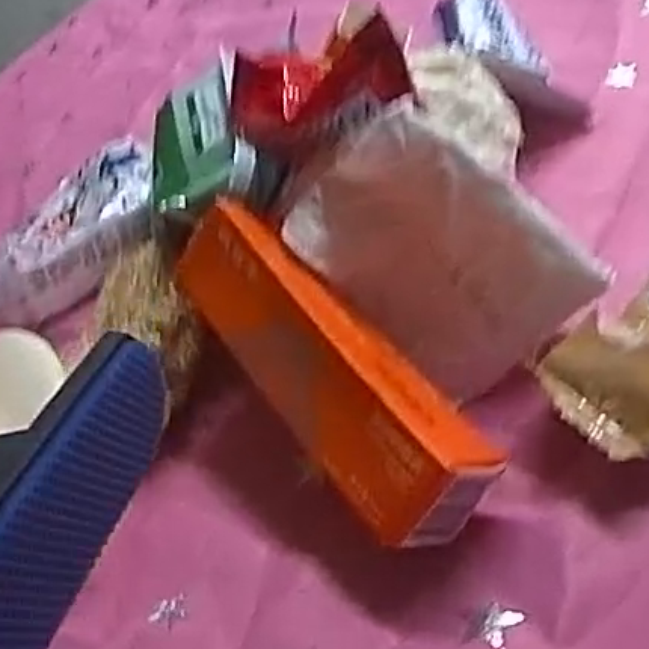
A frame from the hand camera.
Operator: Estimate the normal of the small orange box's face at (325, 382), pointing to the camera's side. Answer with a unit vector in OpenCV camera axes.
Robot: (-0.68, -0.07, -0.73)
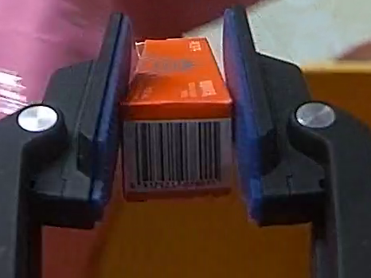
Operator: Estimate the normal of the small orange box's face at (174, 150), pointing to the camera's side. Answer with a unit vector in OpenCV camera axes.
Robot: (0.18, 0.24, -0.95)
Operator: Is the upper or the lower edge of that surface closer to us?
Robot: the upper edge
